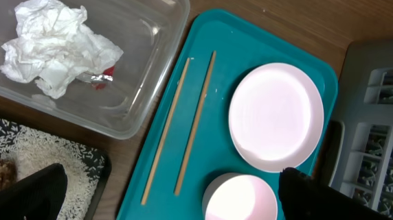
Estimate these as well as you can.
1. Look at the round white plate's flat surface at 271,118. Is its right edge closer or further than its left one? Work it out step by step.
Normal (right, down, forward): x=0.32, y=0.05, z=-0.95
Result: Further
